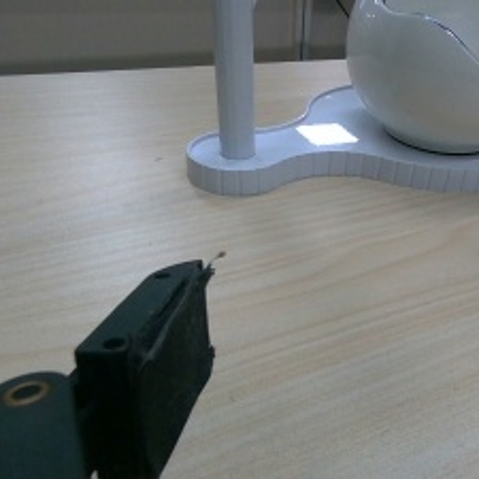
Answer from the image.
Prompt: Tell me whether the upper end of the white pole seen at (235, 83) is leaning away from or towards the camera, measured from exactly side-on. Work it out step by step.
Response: Ends: upper (231, 0); lower (238, 158)
Axis, lower to upper (right, down, forward): [-0.04, -0.82, -0.57]
Result: Towards the camera

